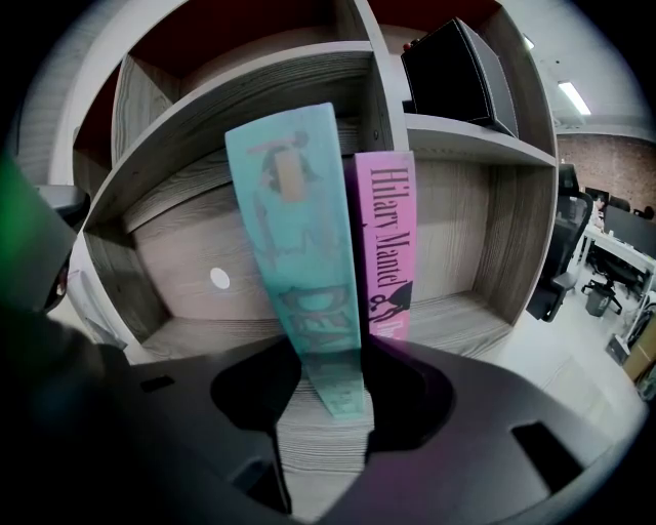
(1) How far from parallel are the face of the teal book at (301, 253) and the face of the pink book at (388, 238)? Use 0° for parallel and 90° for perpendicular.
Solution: 5 deg
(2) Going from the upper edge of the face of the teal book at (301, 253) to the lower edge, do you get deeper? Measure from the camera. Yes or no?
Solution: yes
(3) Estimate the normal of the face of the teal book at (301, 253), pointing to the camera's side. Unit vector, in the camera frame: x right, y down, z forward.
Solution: x=-0.05, y=0.37, z=-0.93
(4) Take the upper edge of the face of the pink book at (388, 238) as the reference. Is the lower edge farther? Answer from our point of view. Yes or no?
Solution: yes
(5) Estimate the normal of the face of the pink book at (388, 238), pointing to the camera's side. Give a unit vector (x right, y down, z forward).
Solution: x=0.01, y=0.41, z=-0.91
